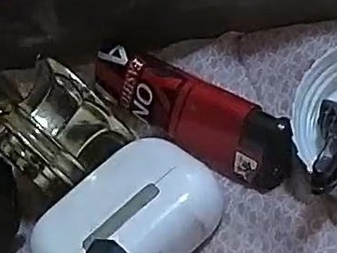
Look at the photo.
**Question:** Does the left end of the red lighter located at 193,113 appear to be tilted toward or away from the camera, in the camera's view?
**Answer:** away from the camera

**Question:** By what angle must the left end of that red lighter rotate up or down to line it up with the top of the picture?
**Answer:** turn it down by 31 degrees

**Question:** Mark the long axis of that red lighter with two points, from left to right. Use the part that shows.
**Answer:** 97,54 and 291,171

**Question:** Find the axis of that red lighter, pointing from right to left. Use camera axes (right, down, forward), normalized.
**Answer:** (-0.71, -0.45, 0.55)

